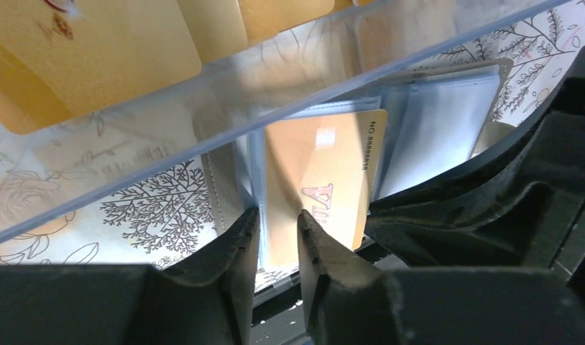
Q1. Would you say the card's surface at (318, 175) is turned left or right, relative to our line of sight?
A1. right

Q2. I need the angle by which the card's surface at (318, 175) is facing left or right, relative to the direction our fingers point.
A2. 18 deg right

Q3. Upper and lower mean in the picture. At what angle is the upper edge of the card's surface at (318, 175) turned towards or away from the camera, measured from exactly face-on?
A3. 34 deg towards

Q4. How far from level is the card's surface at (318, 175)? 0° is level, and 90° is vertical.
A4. 4 deg

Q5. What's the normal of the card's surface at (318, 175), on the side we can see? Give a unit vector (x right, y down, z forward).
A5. (0.32, 0.51, -0.80)

